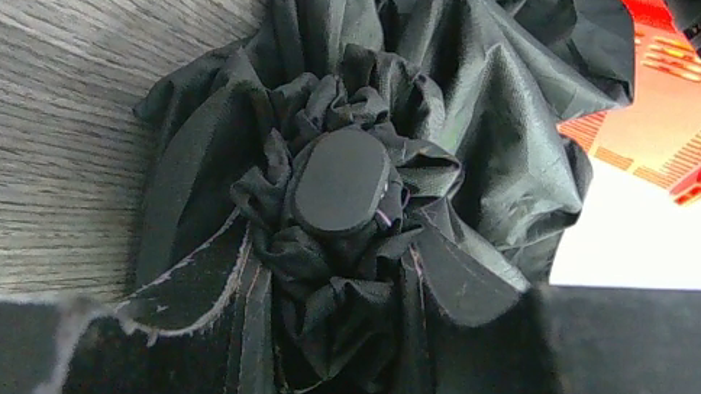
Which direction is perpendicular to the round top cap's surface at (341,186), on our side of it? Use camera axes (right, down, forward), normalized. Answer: [-0.07, -0.56, -0.82]
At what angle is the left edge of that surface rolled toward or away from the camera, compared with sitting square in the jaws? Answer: away from the camera by 5°
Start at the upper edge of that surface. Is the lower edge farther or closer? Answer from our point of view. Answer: closer
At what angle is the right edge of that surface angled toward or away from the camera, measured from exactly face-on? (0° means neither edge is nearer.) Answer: toward the camera by 6°
